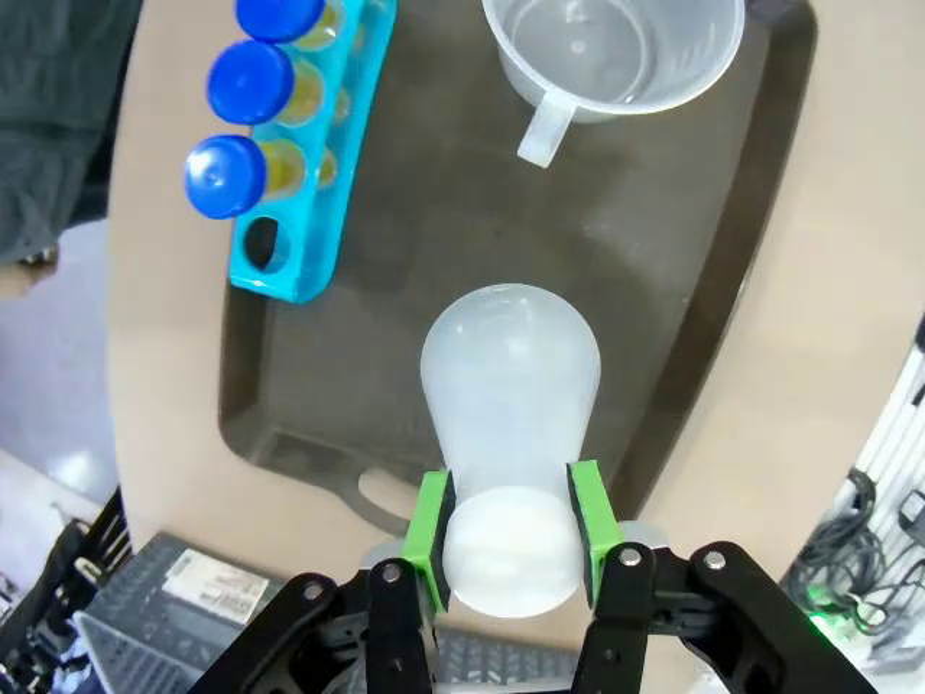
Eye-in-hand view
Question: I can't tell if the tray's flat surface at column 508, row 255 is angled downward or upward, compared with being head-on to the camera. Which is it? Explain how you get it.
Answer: Normal (right, down, forward): (-0.09, 0.36, -0.93)
Result: downward

